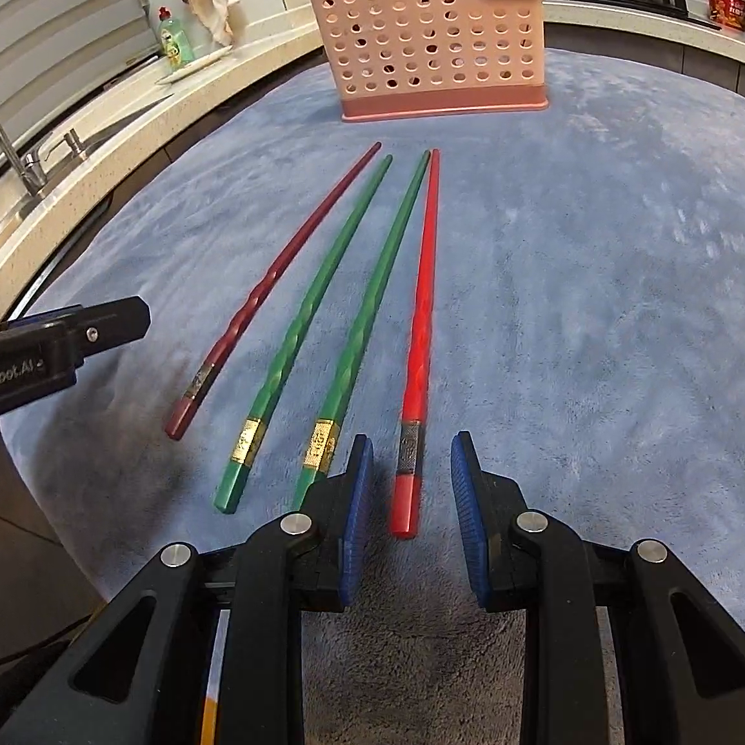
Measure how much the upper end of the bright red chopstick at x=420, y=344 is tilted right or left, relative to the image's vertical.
Right by 5°.
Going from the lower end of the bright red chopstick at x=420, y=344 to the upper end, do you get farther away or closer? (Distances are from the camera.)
Farther away.
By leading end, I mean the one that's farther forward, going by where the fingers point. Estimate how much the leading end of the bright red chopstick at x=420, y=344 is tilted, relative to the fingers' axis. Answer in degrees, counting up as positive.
40
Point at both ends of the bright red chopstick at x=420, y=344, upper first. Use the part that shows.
x=436, y=149 and x=401, y=539
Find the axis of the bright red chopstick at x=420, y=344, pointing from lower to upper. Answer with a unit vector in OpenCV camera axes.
[0.14, -0.85, 0.52]
